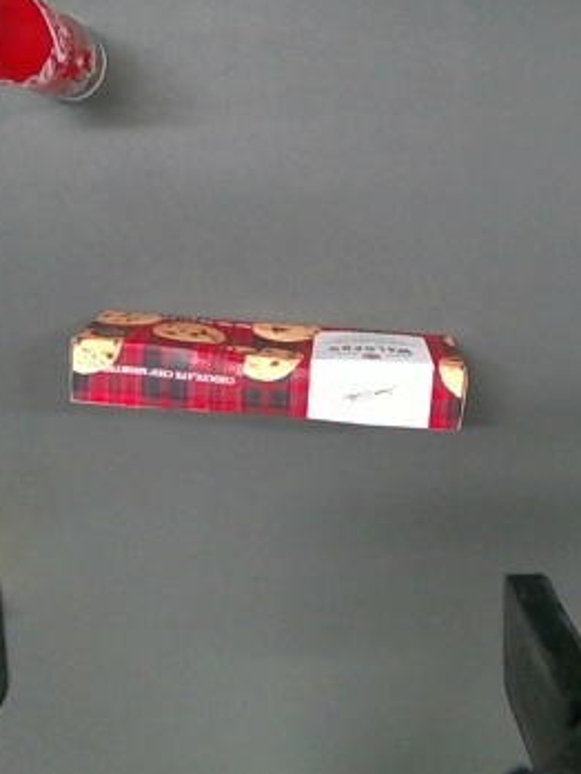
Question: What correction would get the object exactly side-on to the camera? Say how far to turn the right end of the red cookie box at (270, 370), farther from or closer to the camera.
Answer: Turn it farther from the camera by 5°

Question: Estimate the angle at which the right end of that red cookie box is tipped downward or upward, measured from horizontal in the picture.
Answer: Downward by 5°

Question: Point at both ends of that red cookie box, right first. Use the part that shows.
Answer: (465, 386) and (71, 353)

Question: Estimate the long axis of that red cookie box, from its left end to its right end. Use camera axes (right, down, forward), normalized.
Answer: [0.99, 0.08, -0.06]

